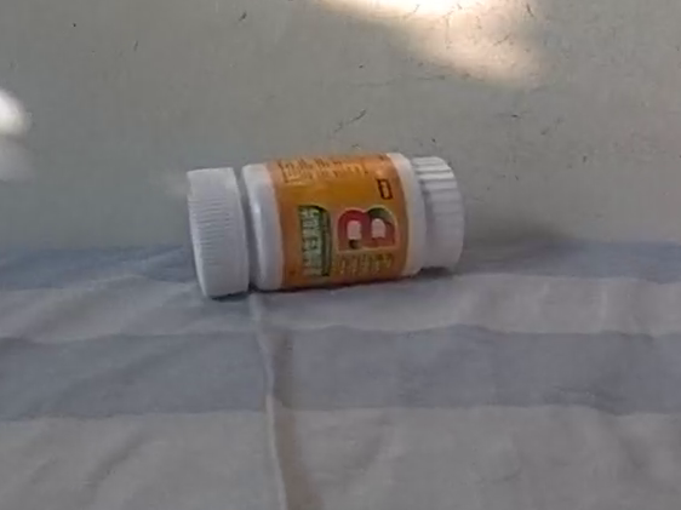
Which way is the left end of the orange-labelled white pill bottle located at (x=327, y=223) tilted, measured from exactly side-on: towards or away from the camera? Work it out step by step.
Ends: left (x=192, y=247); right (x=463, y=203)
Axis, right to left (right, down, forward): x=-0.96, y=0.17, z=-0.20
Result: Towards the camera.
